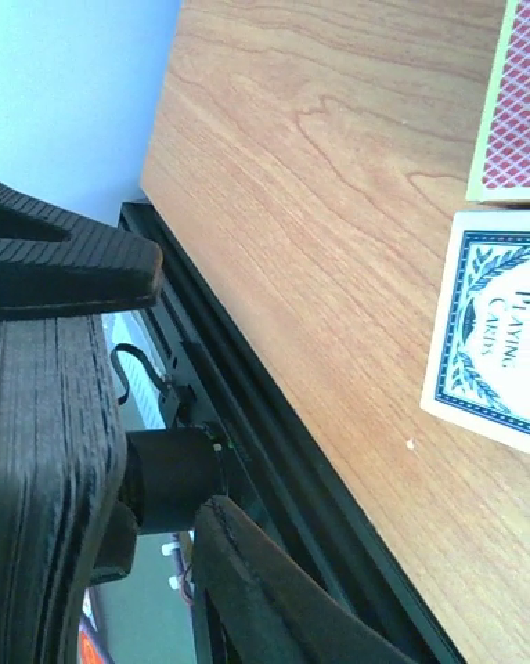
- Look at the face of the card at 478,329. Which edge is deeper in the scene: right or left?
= left
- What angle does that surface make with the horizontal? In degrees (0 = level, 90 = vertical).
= 2 degrees
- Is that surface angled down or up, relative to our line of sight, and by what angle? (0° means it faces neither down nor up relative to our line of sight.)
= up by 1 degree
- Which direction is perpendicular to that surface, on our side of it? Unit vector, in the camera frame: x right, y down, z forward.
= (-0.86, -0.02, -0.51)
